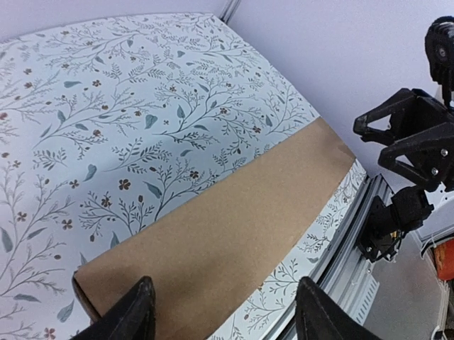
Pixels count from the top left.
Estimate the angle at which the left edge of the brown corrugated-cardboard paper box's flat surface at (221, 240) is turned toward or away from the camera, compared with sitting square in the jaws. toward the camera by 23 deg
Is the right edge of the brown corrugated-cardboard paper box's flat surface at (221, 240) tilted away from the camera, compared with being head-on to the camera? yep
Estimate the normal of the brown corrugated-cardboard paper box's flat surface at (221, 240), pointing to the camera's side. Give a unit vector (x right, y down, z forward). (0.39, -0.55, -0.74)
